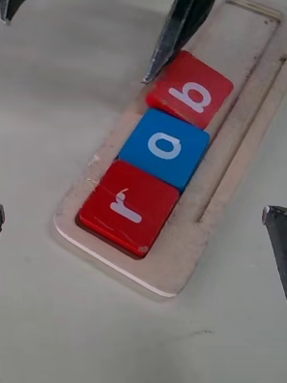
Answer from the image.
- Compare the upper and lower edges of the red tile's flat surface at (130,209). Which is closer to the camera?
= The lower edge.
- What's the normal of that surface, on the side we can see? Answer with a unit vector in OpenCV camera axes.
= x=0.13, y=-0.40, z=-0.91
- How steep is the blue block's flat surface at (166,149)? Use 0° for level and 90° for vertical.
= 4 degrees.
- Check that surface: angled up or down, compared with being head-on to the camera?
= Up.
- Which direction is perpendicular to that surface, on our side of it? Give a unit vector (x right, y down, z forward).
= x=0.15, y=-0.42, z=-0.90
